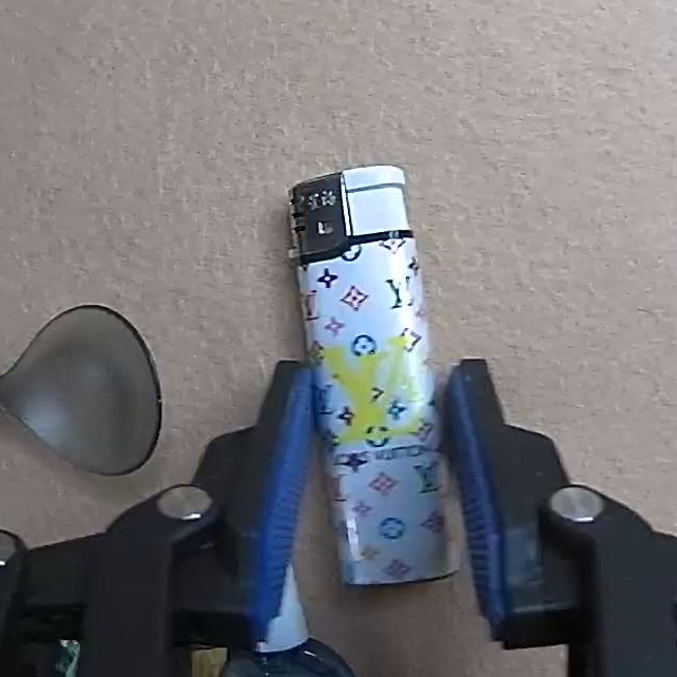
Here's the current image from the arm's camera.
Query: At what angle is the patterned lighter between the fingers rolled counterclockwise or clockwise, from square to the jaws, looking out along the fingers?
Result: 7 degrees counterclockwise
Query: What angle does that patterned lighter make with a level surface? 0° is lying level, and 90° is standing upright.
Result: 1 degree
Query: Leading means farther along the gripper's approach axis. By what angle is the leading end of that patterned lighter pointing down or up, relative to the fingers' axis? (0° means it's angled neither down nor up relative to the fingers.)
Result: 65 degrees up
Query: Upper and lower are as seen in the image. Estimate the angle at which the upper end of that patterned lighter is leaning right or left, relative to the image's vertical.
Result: 7 degrees left
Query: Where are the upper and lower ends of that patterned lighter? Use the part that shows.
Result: <347, 169> and <395, 585>
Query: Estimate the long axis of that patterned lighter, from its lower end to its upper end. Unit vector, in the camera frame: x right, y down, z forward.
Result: [-0.11, -0.99, -0.01]
